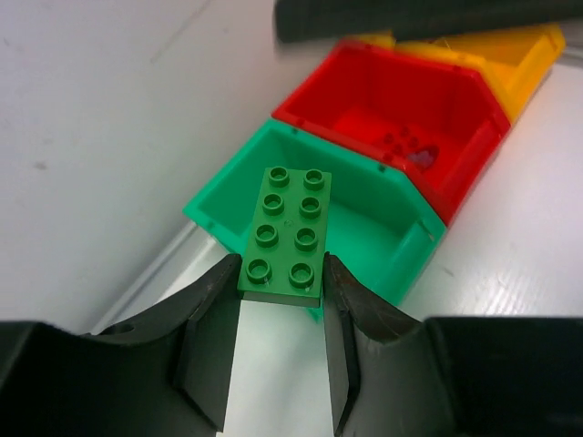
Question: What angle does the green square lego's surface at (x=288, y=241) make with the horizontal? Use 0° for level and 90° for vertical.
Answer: 15 deg

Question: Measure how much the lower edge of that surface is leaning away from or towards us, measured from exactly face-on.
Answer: towards by 32 deg

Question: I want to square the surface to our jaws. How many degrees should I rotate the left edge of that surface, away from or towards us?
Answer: turn it away from us by 1 deg

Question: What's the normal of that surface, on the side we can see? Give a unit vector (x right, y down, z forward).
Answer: [0.00, -0.59, -0.81]

